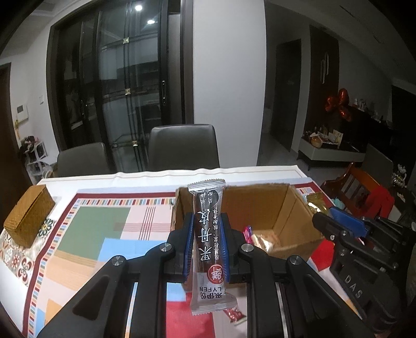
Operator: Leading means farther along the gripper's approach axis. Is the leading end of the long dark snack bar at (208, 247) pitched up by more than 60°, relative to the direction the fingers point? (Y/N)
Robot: N
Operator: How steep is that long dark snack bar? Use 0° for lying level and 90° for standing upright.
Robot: 25°.
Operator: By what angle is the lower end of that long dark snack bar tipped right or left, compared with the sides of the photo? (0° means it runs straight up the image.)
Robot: Right by 1°.
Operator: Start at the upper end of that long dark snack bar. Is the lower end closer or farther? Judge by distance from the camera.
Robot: Closer.
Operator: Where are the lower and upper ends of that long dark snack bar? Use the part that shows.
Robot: (208, 314) and (207, 179)
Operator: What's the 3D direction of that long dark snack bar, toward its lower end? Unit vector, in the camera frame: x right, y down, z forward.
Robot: (0.01, 0.82, -0.57)
